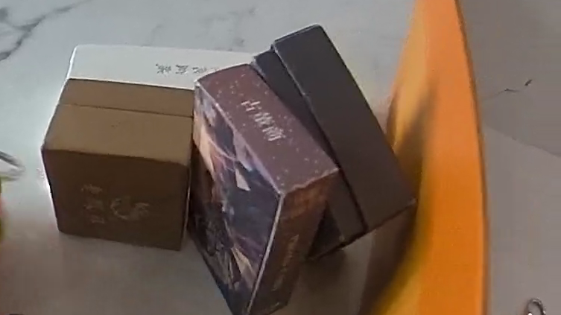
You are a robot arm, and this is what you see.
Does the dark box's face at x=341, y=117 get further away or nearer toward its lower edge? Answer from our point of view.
Nearer
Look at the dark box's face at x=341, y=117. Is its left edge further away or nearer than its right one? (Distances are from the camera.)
Nearer
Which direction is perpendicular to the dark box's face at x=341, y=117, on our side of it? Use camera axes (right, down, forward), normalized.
[0.24, -0.37, -0.90]
